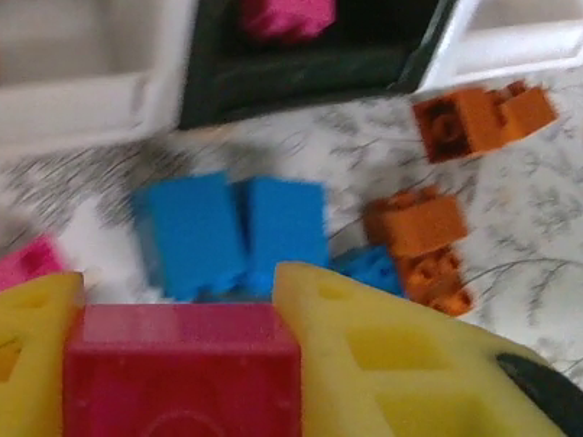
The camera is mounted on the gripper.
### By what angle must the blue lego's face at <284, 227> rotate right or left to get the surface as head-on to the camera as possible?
turn it 29 degrees left

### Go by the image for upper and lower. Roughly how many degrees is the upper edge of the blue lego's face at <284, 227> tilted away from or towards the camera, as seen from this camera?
4 degrees away from the camera

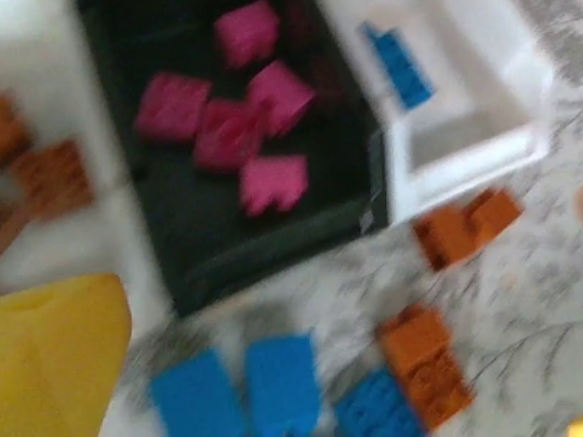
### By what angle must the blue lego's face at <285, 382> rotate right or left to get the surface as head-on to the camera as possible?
turn it 8 degrees left

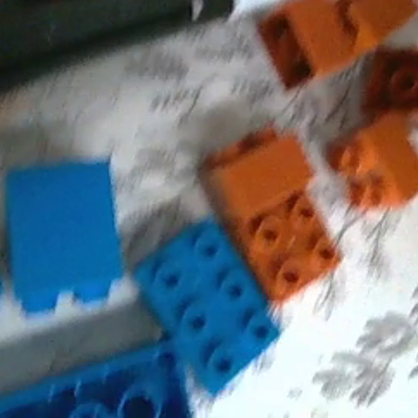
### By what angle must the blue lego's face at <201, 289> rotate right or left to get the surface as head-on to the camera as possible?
turn it 17 degrees left

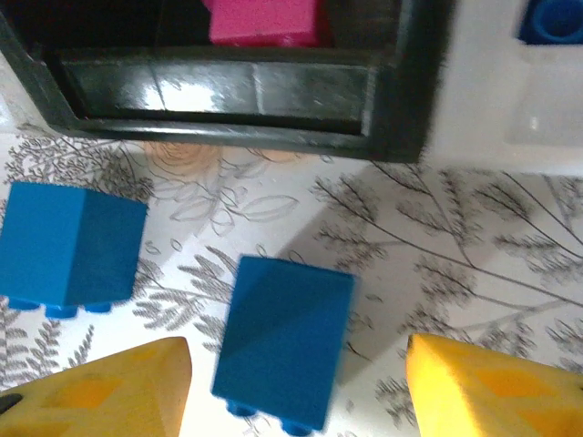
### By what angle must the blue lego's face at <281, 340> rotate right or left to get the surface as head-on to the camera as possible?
turn it 14 degrees right

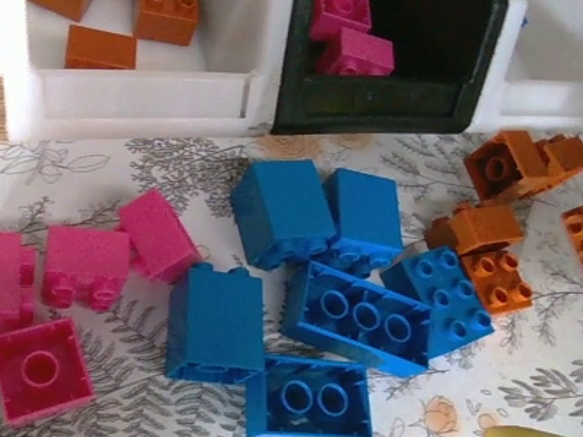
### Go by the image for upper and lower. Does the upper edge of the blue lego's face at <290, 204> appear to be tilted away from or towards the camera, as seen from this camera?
away from the camera

